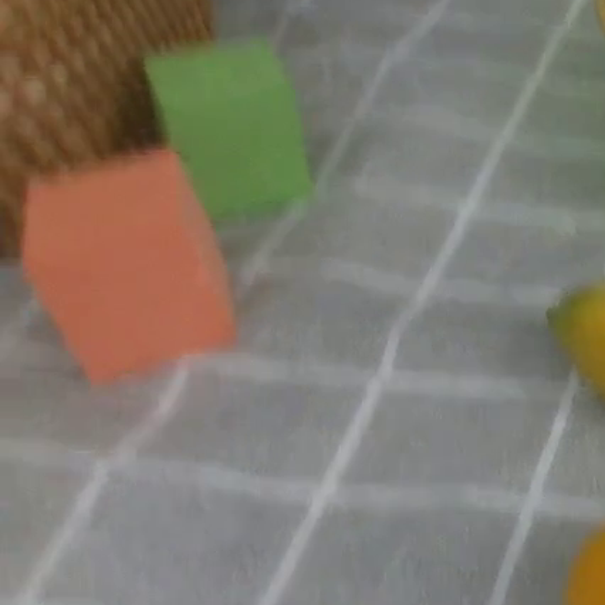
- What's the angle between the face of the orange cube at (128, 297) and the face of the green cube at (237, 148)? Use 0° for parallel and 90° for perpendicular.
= 6 degrees
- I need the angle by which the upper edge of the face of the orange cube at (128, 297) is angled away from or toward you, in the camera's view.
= 34 degrees toward
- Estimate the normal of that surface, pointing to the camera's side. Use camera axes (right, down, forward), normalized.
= [0.28, 0.55, -0.79]
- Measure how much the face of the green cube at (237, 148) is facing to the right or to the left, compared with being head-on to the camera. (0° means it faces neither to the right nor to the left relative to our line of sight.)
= 10 degrees right
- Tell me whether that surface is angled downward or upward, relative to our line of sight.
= Down
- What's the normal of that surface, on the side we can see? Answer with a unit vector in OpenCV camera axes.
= [0.20, 0.50, -0.84]
